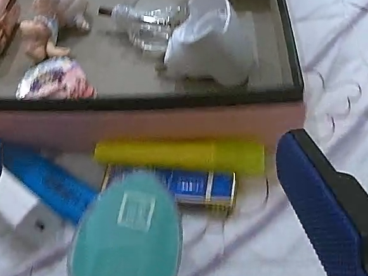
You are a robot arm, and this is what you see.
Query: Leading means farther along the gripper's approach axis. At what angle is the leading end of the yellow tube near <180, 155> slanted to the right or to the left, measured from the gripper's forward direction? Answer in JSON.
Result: {"direction": "left", "degrees": 74}
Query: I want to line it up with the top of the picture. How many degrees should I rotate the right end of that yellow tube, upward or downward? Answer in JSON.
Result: {"turn": "up", "degrees": 2}
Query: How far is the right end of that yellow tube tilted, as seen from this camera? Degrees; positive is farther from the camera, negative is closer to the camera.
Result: -11
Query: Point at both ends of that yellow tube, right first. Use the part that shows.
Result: <265, 157> and <94, 149>
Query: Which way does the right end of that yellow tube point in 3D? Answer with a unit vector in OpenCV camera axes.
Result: [0.98, 0.04, -0.17]
